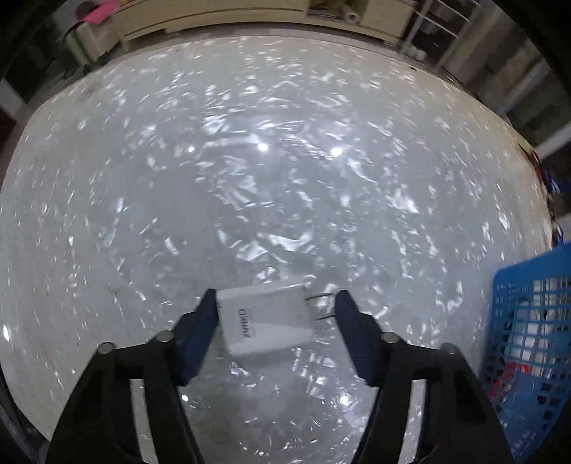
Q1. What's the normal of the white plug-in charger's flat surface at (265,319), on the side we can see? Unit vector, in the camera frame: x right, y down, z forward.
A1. x=0.11, y=-0.32, z=-0.94

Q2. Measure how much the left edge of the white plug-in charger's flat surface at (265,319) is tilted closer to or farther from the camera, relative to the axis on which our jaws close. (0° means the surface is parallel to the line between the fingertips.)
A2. Closer by 5°

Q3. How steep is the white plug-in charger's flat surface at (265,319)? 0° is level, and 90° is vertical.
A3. 6°

